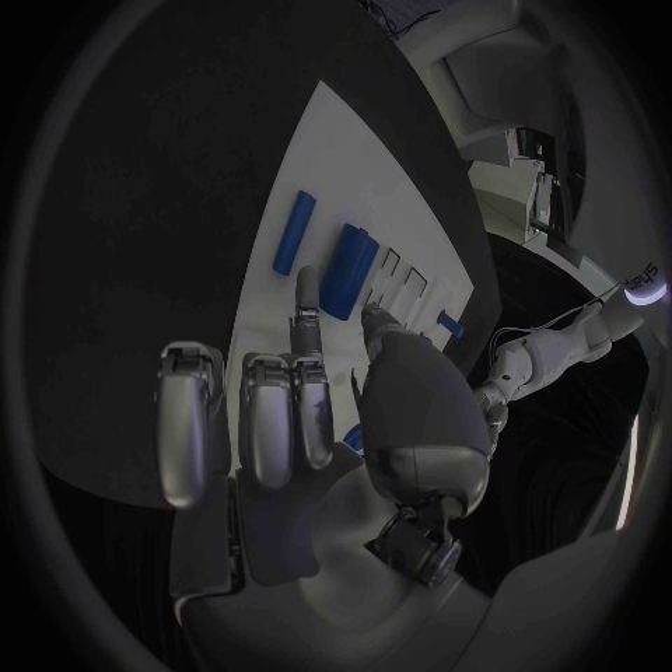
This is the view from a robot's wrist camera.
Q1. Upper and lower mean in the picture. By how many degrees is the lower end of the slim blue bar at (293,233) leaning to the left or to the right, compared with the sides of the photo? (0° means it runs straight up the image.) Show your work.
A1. Ends: lower (279,272); upper (309,195)
Result: 21° left.

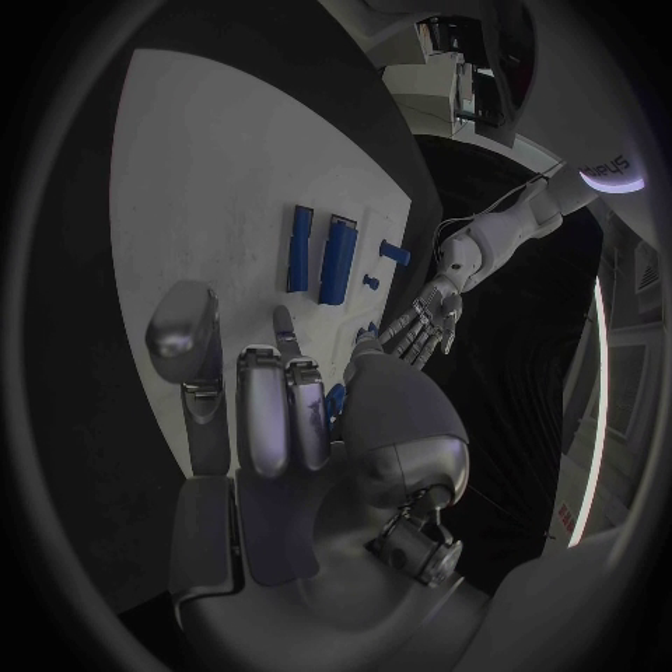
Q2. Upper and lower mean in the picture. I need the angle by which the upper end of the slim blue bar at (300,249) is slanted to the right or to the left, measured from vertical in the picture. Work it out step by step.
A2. Ends: upper (304,206); lower (296,292)
Result: 5° right.

